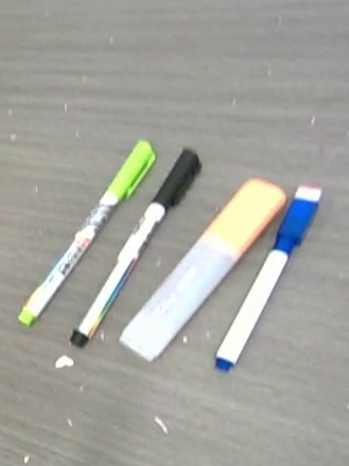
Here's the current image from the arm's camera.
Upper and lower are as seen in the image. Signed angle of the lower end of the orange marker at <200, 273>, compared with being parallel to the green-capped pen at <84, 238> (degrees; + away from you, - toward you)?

5

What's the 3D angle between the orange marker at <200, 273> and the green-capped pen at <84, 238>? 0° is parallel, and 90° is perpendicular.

6 degrees.

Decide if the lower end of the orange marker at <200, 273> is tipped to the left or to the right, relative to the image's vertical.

Left.

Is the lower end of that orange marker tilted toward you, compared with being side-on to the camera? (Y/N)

Y

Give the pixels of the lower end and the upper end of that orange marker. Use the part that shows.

<135, 352> and <273, 184>

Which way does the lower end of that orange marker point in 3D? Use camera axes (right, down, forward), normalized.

(-0.56, 0.76, -0.33)

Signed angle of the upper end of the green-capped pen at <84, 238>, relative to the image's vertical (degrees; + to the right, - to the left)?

36

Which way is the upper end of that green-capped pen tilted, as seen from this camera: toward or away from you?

Away.

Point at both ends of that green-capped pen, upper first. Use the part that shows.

<152, 144> and <22, 323>

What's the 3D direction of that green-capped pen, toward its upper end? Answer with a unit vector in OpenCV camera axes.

(0.49, -0.77, 0.41)

